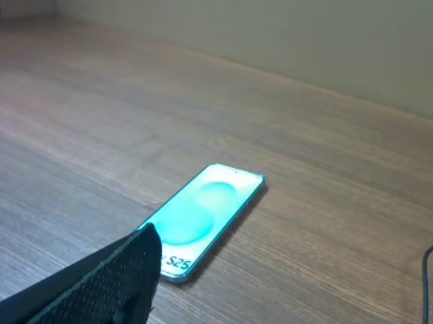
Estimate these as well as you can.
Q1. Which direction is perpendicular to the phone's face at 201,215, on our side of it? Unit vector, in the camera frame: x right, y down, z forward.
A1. [-0.06, -0.84, -0.54]

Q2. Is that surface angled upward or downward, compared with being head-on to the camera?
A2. up

